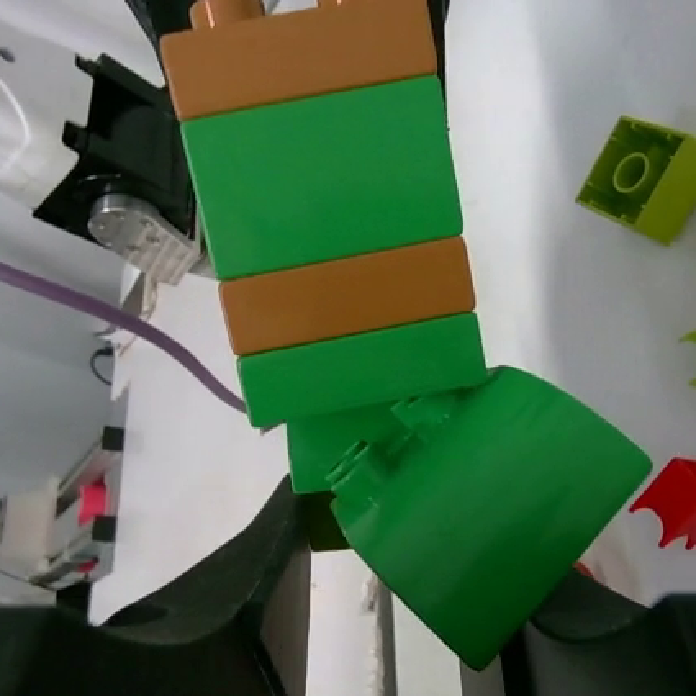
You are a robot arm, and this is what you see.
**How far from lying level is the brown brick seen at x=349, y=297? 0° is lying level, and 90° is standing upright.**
49°.

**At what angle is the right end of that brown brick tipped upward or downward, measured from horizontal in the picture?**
Upward by 11°.

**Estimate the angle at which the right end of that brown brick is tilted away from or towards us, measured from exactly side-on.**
Towards us by 2°.

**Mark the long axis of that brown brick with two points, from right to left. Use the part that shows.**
x=470, y=274 and x=226, y=321

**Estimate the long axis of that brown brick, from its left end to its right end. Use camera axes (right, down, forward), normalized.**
(0.98, -0.19, -0.05)

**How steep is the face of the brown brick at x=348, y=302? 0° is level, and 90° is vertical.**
61°.

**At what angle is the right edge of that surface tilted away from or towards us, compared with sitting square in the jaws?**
Away from us by 2°.

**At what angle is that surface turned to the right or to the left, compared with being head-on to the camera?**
To the left by 1°.

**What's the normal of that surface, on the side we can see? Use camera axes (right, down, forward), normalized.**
(-0.03, 0.12, -0.99)

